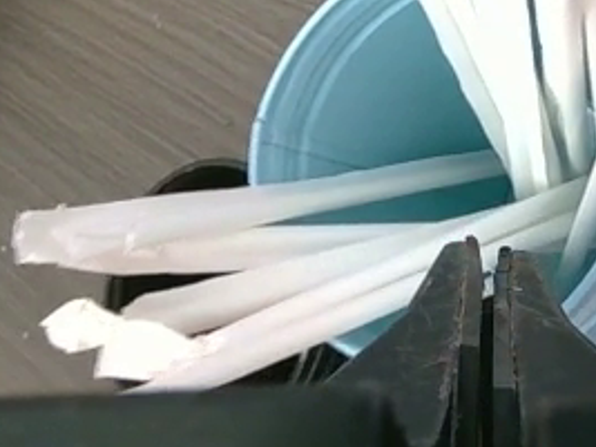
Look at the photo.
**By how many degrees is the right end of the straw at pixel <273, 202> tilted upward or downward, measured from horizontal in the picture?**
10 deg up.

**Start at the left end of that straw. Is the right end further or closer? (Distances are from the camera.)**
Further.

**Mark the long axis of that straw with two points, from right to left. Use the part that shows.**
<500, 162> and <14, 247>

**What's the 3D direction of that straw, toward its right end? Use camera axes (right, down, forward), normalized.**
[0.76, -0.15, 0.64]

